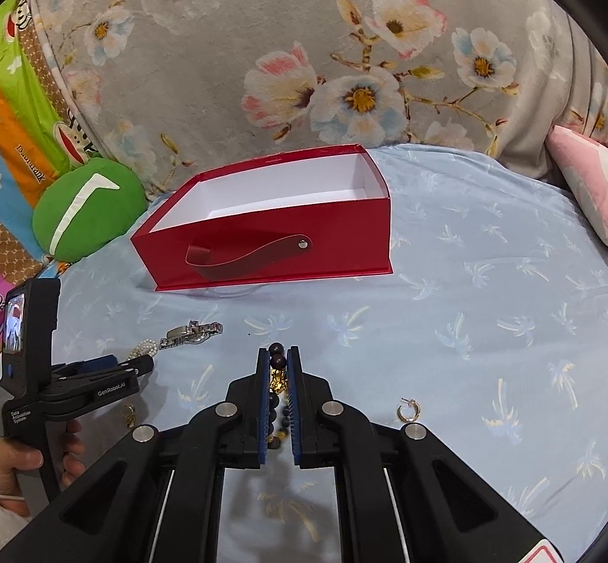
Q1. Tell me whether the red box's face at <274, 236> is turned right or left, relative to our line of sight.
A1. Left

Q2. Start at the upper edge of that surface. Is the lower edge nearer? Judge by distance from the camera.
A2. No

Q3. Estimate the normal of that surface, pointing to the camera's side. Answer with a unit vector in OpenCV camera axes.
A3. (-0.08, 0.66, -0.75)

